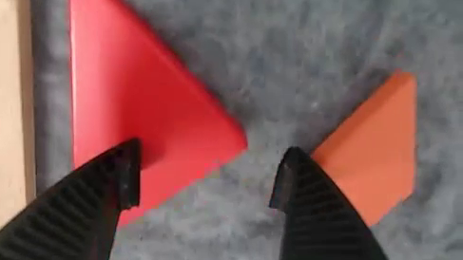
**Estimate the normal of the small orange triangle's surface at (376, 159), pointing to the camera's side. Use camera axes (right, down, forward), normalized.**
[0.15, 0.57, -0.81]

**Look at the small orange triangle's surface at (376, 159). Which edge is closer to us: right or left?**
left

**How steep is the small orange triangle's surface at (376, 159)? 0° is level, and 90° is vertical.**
3 degrees

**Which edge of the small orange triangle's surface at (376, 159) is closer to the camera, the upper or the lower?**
upper

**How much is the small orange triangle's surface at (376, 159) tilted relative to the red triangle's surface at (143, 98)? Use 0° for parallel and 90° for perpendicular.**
4 degrees

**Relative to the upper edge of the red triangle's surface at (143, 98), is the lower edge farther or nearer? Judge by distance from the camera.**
farther

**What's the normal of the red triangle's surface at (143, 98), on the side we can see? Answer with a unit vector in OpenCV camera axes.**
[0.08, 0.59, -0.80]

